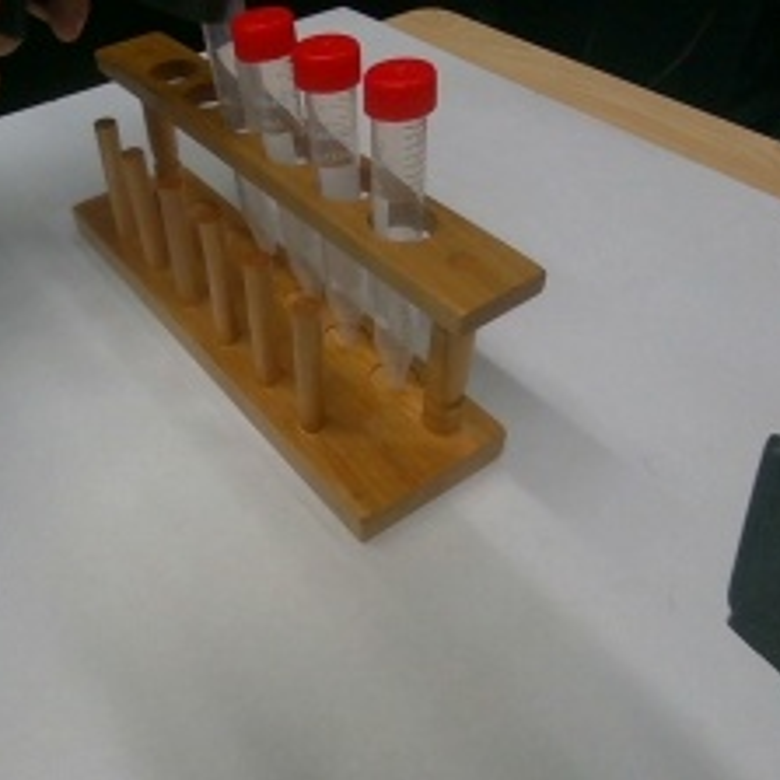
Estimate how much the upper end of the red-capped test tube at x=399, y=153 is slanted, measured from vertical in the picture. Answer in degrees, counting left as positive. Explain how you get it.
Ends: upper x=400, y=60; lower x=398, y=240
Result: -1
